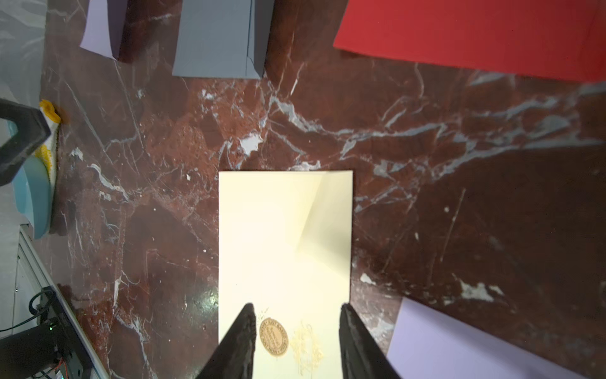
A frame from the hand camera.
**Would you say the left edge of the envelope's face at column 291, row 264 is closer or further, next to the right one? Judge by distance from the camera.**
Further.

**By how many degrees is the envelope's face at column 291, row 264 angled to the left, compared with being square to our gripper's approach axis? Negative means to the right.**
30

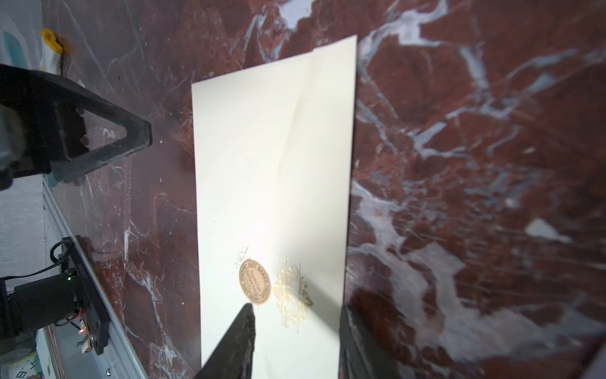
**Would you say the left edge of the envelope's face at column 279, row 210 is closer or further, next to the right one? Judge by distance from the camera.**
Further.

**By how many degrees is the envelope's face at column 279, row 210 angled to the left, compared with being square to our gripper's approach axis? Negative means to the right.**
35

